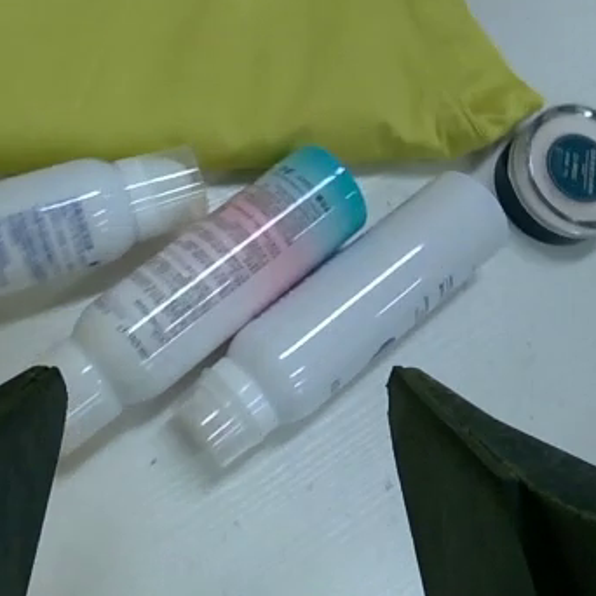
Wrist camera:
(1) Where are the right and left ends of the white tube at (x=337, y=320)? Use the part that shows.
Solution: (x=488, y=191) and (x=192, y=443)
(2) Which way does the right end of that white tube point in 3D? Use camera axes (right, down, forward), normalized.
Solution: [0.73, -0.60, 0.31]
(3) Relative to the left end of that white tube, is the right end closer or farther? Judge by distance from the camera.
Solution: farther
